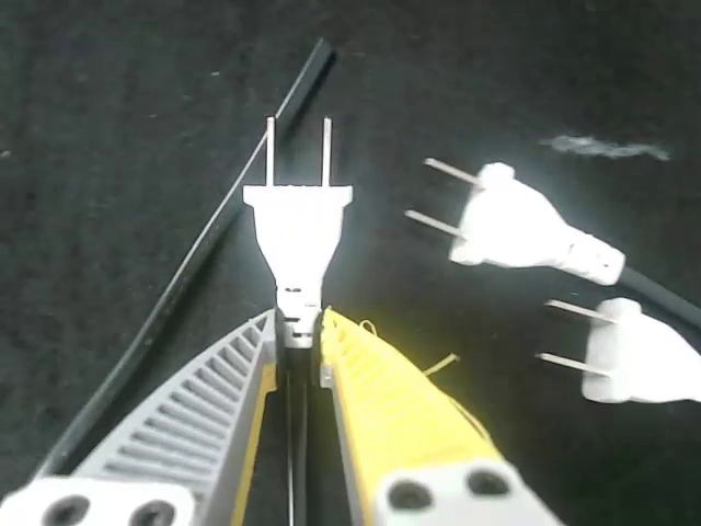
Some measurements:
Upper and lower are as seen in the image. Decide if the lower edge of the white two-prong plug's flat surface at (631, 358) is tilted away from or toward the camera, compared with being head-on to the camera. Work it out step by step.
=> Normal (right, down, forward): (-0.33, 0.09, -0.94)
Result: Away
